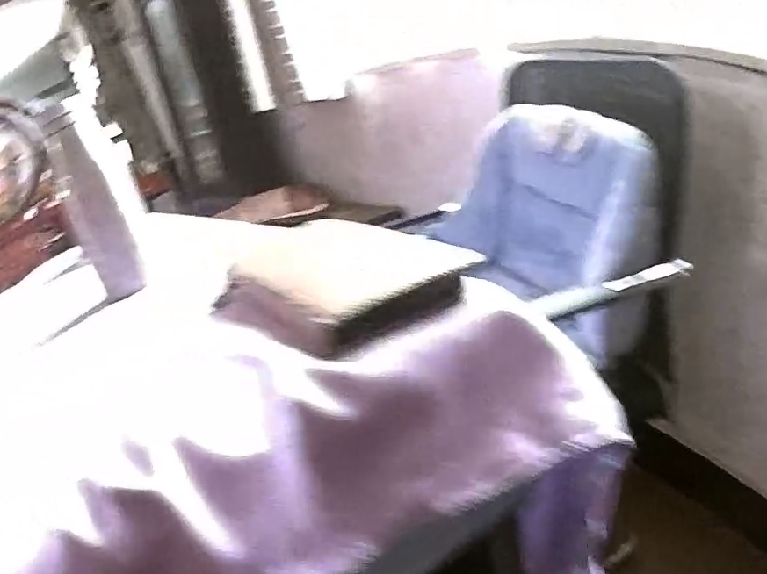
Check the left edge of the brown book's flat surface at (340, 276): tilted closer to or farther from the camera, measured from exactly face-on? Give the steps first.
Normal (right, down, forward): (-0.23, -0.90, -0.38)
Result: Farther
